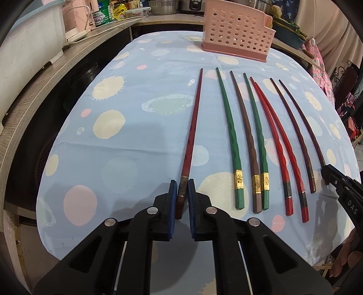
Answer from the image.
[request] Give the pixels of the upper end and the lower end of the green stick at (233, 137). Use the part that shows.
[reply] (216, 67) and (240, 209)
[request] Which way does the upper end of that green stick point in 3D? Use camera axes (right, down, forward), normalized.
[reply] x=0.05, y=-0.87, z=0.49
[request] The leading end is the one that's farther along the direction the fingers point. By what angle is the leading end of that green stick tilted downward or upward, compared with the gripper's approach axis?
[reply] Up by 45 deg
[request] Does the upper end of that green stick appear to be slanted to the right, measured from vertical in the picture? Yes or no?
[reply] No
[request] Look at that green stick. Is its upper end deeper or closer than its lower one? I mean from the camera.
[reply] Deeper
